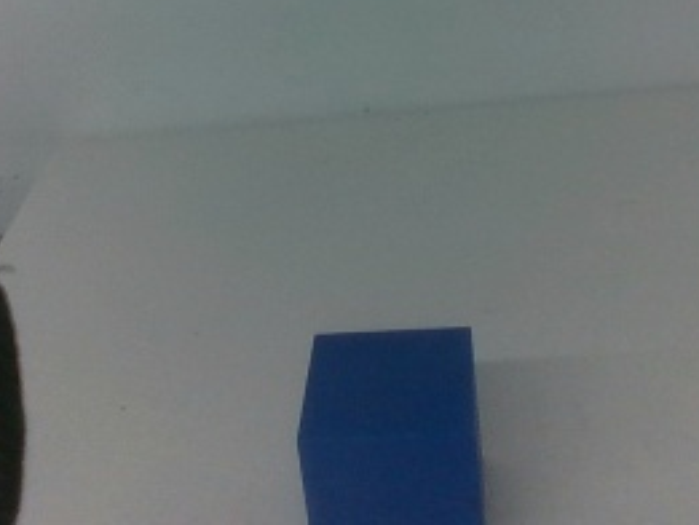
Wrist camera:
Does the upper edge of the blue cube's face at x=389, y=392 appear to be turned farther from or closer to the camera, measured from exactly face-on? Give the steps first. Normal (right, down, forward): [-0.12, -0.83, -0.55]
Result: farther
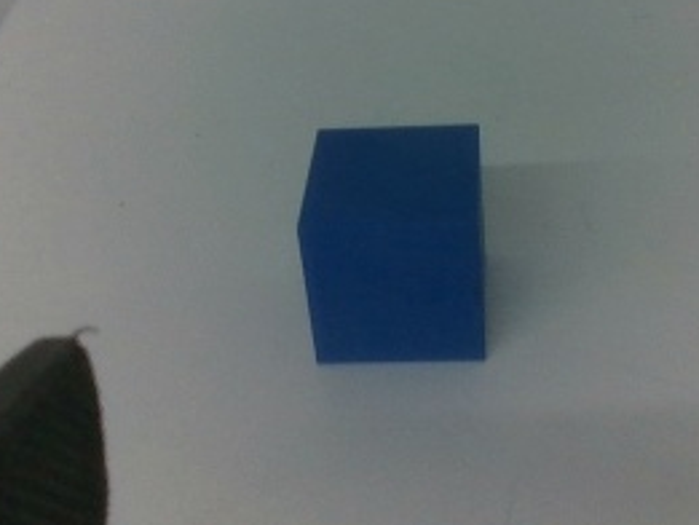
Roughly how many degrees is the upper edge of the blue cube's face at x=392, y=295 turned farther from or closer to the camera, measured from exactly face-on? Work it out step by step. Normal (right, down, forward): [-0.06, 0.61, -0.79]
Result: closer by 39°
